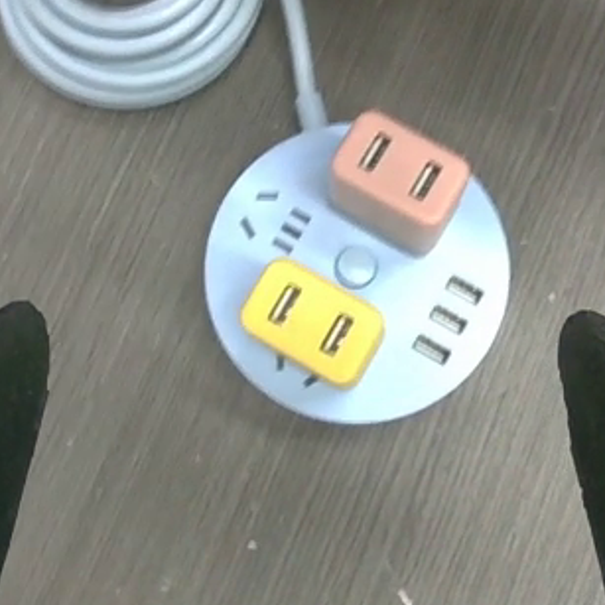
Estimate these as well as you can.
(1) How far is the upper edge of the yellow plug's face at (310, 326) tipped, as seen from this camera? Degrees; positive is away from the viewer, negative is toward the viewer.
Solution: 5
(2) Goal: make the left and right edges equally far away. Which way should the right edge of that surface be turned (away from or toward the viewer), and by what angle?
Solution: Turn it 3° away from the viewer
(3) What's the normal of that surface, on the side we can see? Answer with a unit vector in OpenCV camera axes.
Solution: (-0.07, -0.11, -0.99)
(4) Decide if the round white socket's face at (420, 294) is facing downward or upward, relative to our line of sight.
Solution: Upward
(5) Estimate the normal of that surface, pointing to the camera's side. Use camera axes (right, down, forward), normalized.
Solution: (-0.05, -0.16, -0.99)
